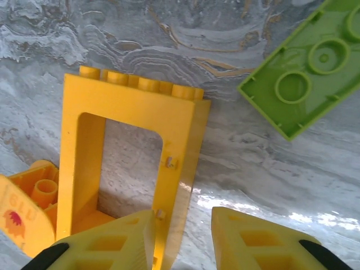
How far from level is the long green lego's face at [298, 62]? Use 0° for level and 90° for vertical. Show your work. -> Normal (right, down, forward): (-0.29, 0.19, -0.94)
Up: (-0.34, 0.17, -0.93)
Result: 3°
